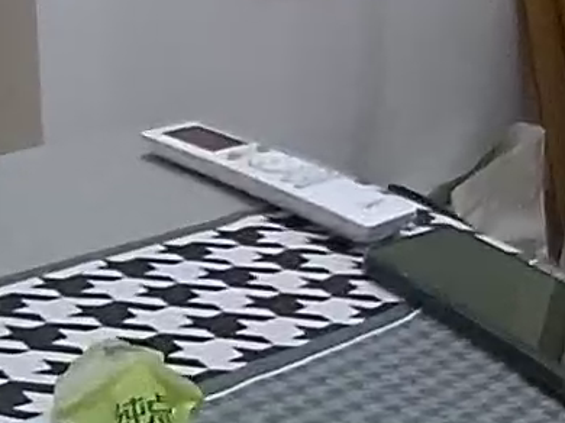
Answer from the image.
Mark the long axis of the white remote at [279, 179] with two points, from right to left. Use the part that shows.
[411, 234] and [143, 129]
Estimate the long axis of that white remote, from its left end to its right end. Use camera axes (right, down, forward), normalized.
x=0.75, y=0.30, z=-0.59
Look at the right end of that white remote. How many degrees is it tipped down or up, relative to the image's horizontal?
Down by 21 degrees.
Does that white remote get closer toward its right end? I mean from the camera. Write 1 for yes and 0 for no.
1
